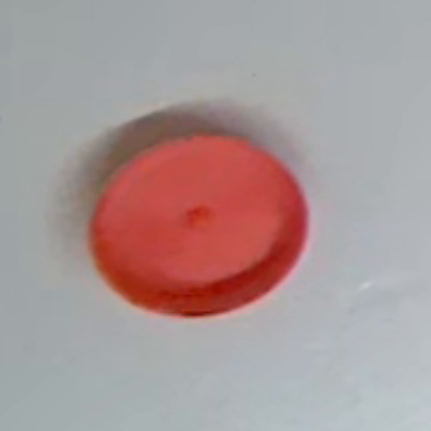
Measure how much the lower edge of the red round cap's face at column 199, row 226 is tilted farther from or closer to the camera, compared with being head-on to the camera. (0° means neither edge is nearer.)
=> 10° farther
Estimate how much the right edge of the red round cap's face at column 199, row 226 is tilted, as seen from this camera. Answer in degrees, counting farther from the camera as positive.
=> 1
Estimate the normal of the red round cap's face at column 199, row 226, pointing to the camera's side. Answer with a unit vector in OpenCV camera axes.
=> [0.03, 0.18, -0.98]
